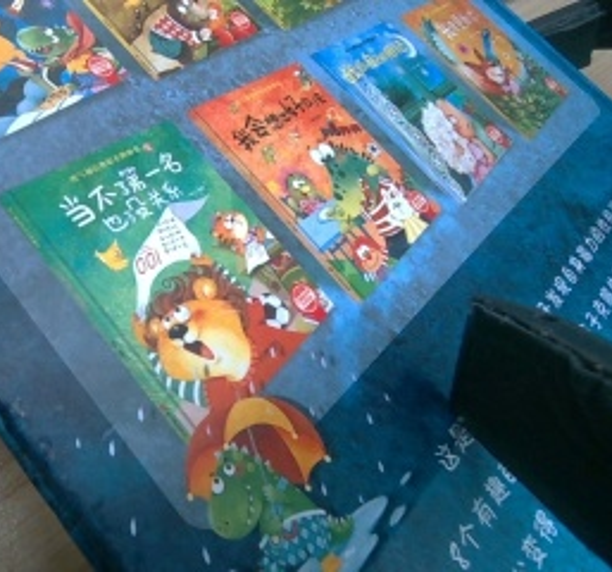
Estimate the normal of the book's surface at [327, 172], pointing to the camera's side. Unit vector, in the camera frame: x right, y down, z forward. [0.52, -0.43, -0.73]
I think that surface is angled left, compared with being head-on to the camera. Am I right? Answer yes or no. No.
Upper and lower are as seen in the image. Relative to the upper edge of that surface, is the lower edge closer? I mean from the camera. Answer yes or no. Yes.
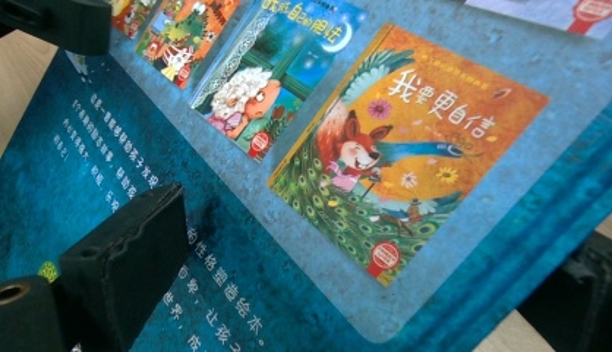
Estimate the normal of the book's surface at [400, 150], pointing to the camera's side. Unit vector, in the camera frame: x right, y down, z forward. [-0.41, -0.10, -0.91]
